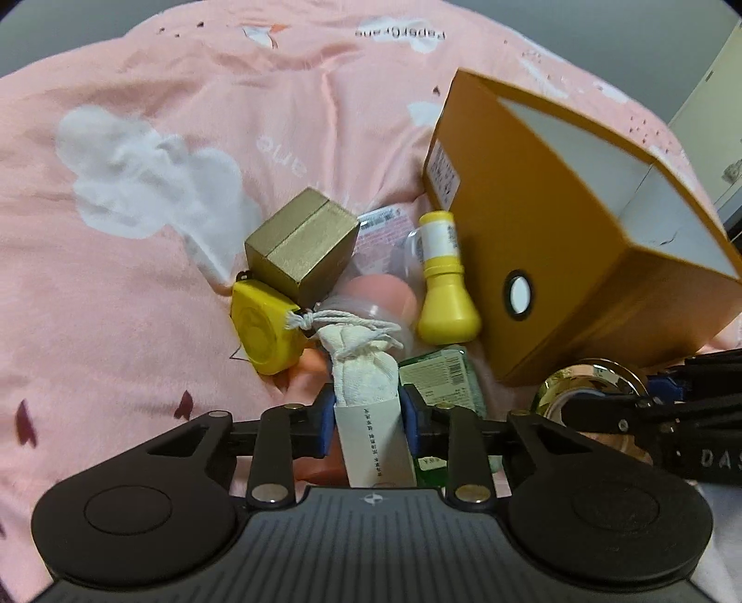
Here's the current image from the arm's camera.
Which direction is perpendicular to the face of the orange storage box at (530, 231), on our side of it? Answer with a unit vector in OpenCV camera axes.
[-0.97, -0.01, -0.23]
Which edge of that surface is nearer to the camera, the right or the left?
The right edge
